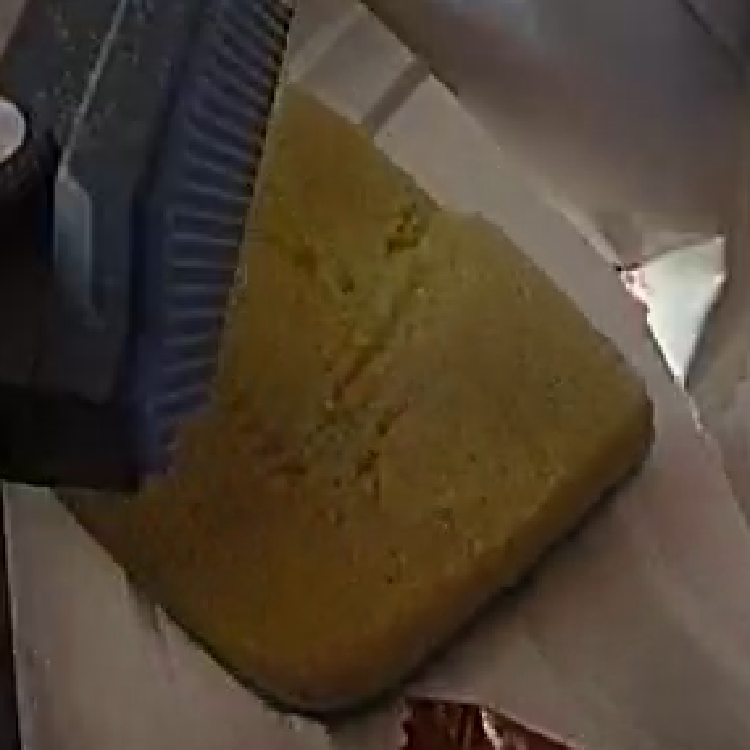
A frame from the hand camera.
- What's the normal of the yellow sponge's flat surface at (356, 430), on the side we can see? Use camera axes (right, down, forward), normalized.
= (0.03, -0.25, -0.97)
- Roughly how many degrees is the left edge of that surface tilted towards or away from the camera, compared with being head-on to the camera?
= Towards the camera by 1 degree.
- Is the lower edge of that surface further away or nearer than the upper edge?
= Nearer.
